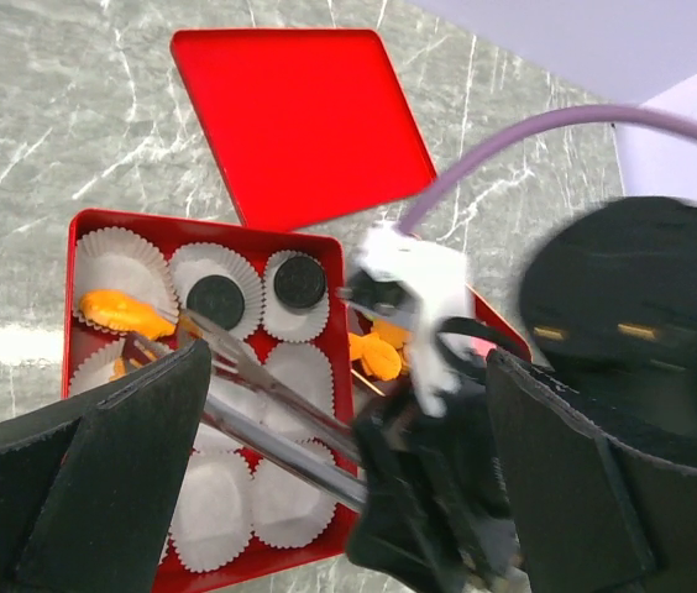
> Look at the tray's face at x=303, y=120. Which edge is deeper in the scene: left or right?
right
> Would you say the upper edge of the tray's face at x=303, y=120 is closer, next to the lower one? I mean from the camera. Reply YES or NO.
NO
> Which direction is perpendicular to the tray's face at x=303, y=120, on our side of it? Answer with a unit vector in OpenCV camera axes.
[0.49, -0.21, -0.84]
